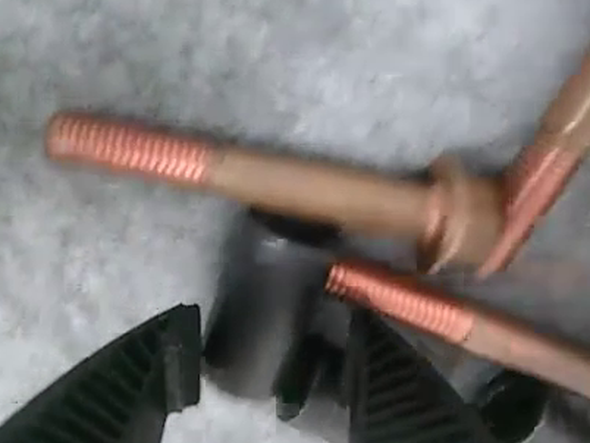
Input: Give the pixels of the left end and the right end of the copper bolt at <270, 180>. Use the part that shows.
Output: <46, 129> and <500, 232>
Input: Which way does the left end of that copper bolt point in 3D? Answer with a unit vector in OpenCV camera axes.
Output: (-0.96, -0.22, -0.15)
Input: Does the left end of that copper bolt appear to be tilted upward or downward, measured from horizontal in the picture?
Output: up
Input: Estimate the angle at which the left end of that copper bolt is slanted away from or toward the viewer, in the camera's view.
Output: toward by 7°
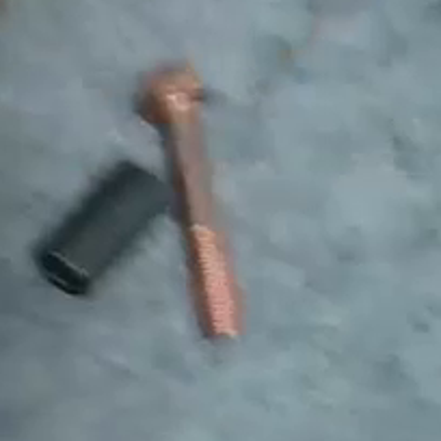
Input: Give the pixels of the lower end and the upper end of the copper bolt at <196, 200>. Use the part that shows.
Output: <226, 337> and <167, 65>
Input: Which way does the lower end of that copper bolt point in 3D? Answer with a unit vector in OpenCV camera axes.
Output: (0.20, 0.97, -0.13)
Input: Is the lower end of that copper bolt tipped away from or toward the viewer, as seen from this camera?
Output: toward
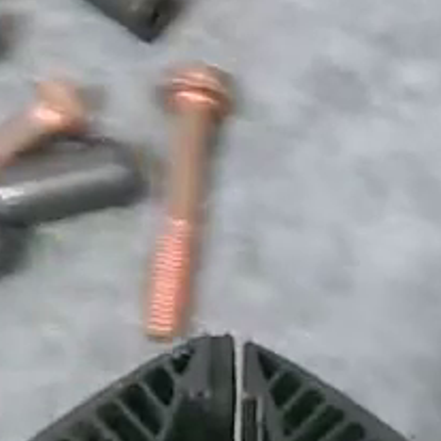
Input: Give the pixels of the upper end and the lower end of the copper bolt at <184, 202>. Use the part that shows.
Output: <205, 65> and <163, 340>
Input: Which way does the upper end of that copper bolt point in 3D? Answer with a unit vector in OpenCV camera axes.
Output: (0.12, -0.92, 0.37)
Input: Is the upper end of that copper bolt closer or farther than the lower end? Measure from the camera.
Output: farther
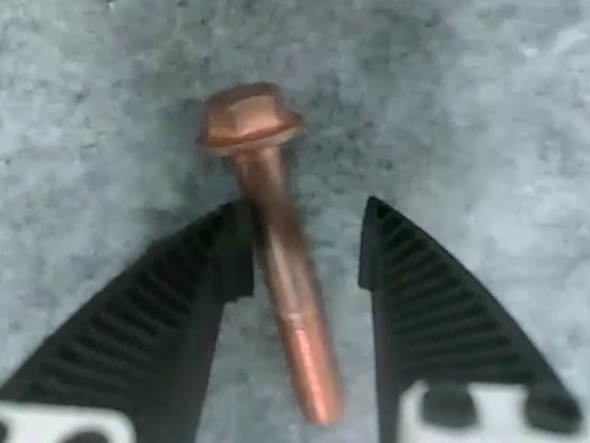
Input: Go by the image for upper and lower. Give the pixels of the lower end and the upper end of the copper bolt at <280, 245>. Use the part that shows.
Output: <326, 425> and <240, 86>
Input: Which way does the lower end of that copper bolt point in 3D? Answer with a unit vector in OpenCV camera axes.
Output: (0.22, 0.88, 0.42)
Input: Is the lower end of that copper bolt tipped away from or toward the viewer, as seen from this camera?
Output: away
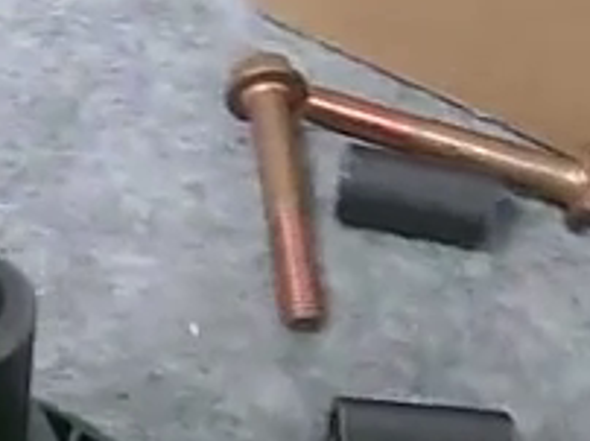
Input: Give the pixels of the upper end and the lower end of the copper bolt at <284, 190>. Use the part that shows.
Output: <260, 52> and <308, 329>
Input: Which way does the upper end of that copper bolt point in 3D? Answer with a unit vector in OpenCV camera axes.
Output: (-0.14, -0.83, 0.55)
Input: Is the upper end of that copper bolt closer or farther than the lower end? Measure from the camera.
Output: farther
